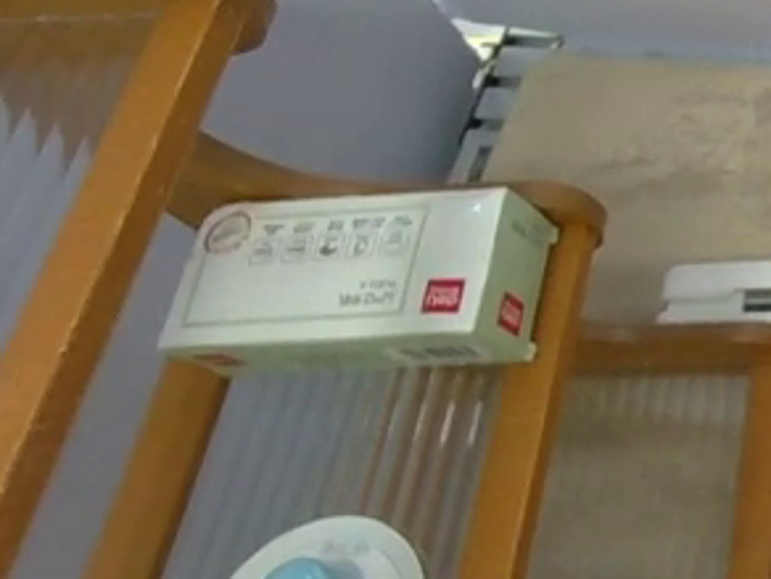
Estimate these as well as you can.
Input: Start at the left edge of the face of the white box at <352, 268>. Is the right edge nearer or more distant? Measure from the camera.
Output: nearer
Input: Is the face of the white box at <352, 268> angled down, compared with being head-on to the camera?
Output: no
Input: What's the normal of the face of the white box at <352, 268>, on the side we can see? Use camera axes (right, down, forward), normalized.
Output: x=-0.54, y=-0.40, z=-0.74
